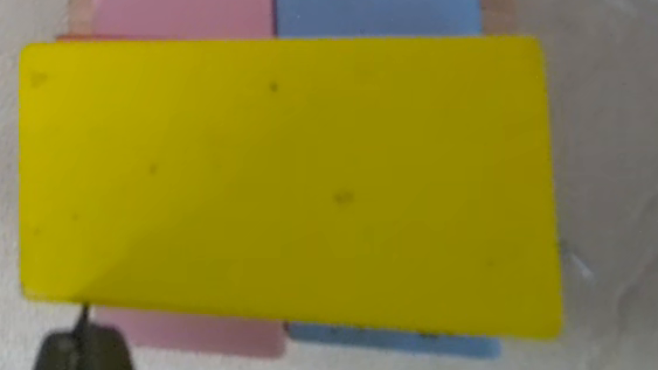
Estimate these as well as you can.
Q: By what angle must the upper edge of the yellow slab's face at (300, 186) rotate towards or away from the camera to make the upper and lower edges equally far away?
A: Turn it 8° away from the camera
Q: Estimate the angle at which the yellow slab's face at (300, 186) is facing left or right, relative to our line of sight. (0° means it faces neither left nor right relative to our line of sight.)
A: 0°
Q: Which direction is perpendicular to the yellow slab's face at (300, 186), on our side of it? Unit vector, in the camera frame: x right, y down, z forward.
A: (0.04, 0.13, -0.99)
